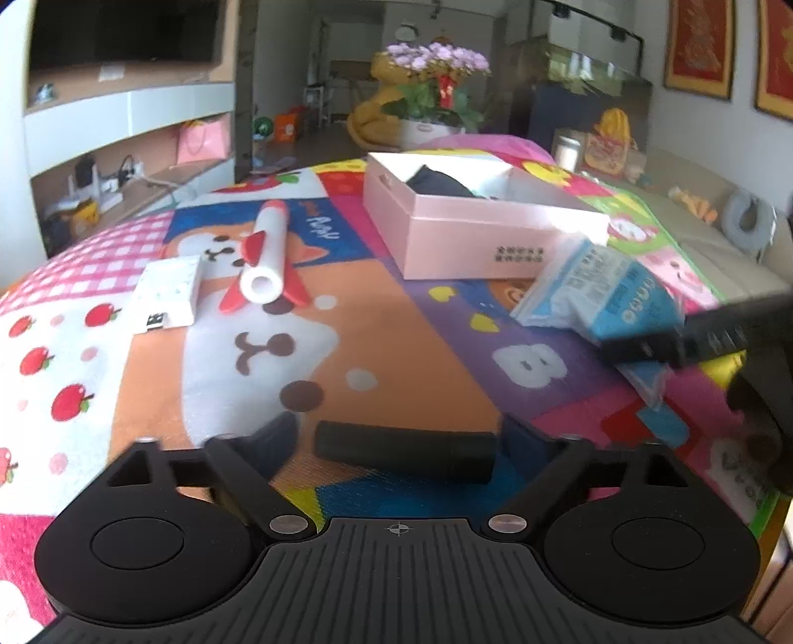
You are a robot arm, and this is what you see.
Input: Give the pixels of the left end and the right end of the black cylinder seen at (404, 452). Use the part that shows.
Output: (314, 437) and (495, 461)
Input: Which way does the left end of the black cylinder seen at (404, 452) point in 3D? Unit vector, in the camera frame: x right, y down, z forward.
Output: x=-0.96, y=-0.04, z=0.29
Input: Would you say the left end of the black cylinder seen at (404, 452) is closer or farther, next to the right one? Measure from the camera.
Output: farther
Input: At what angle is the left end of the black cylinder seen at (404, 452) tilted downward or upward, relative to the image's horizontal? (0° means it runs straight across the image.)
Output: upward by 7 deg
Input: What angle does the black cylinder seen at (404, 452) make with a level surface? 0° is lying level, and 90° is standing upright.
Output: 13 deg
